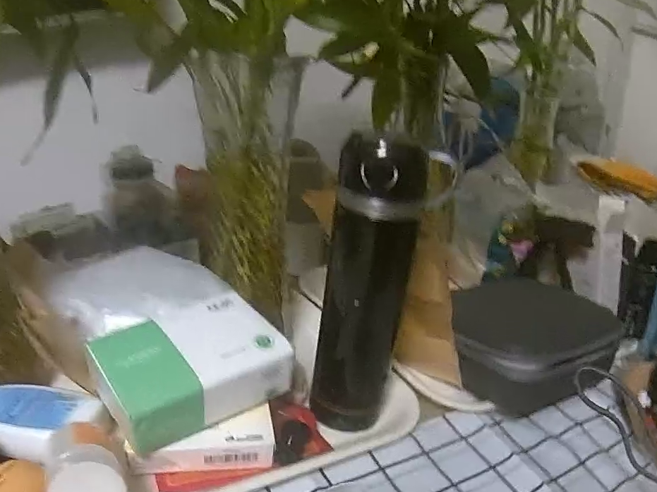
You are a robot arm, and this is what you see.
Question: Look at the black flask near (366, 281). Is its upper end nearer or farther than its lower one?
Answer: Nearer

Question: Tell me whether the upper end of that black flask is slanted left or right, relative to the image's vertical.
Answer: Right

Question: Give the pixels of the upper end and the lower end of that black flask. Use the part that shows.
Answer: (385, 133) and (340, 429)

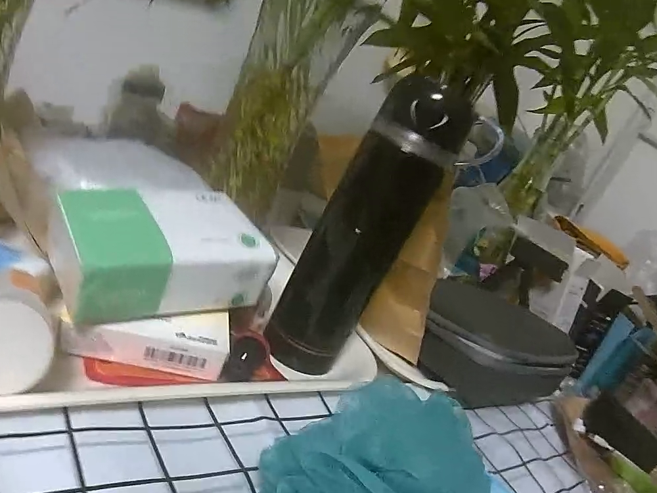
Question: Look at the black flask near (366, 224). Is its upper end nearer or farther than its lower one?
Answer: Nearer

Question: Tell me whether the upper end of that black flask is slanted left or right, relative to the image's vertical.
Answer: Right

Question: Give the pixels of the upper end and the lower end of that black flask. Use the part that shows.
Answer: (441, 84) and (292, 369)

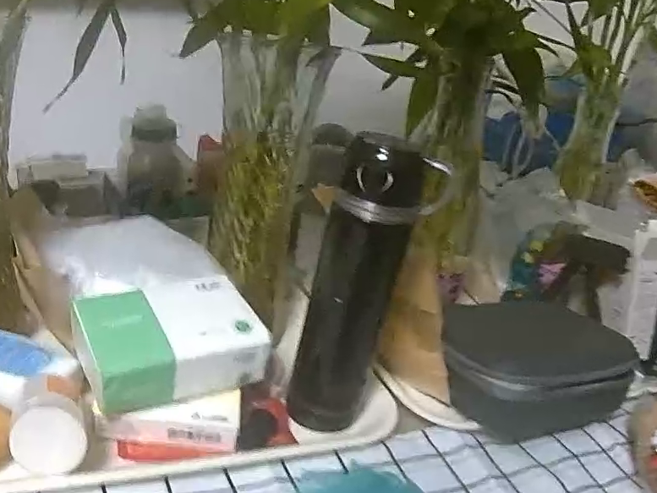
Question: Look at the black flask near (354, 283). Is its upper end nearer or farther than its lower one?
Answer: Nearer

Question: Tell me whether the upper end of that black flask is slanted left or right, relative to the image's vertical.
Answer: Right

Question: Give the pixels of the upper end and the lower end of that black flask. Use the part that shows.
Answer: (395, 137) and (311, 429)

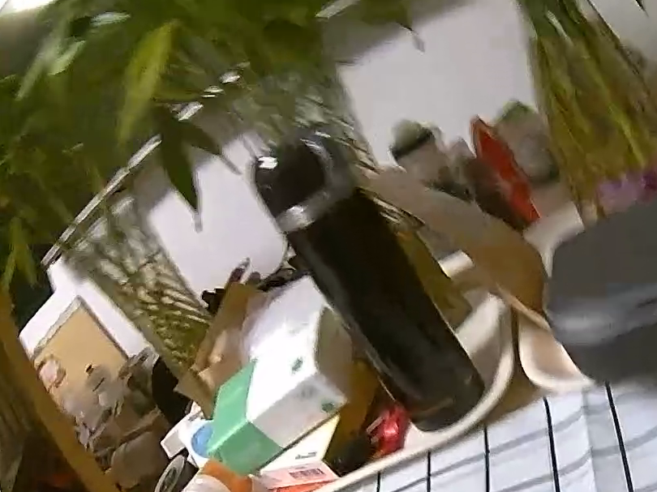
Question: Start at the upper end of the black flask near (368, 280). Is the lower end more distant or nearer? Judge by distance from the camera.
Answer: More distant

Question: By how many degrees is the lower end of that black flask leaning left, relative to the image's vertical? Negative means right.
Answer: -33

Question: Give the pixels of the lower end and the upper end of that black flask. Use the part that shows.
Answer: (461, 418) and (283, 141)

